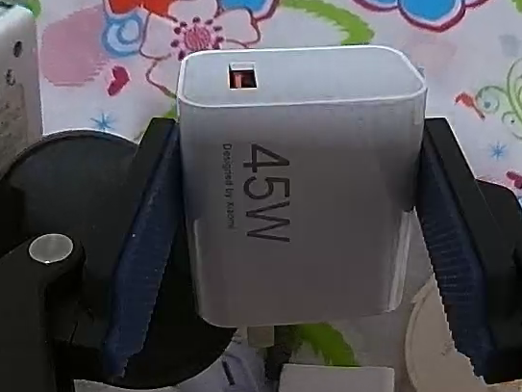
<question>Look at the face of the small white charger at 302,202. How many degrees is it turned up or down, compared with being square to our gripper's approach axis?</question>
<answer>3° up</answer>
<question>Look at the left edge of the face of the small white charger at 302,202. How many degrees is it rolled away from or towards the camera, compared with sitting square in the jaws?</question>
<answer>5° towards</answer>
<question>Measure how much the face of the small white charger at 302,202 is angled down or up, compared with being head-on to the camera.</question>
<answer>33° down</answer>
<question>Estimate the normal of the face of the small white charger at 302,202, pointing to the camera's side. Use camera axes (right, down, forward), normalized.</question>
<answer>x=0.04, y=0.53, z=-0.85</answer>
